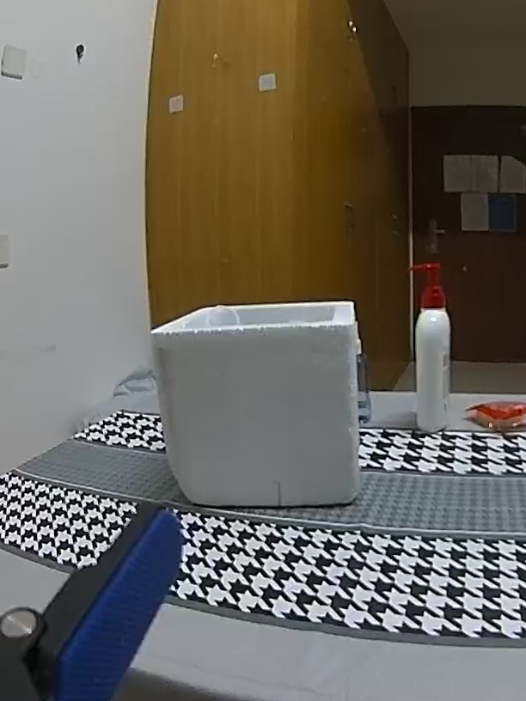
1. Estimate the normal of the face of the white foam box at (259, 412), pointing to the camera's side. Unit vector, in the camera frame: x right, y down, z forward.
[-0.16, 0.19, -0.97]
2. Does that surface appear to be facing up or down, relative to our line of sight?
Down.
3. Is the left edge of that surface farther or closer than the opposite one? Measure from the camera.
Farther.
